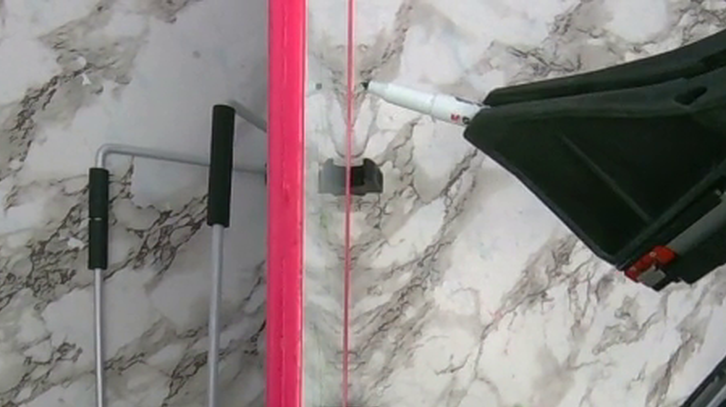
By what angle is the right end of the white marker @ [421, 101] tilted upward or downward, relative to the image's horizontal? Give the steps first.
Ends: right [478, 117]; left [364, 85]
Result: 16 degrees down
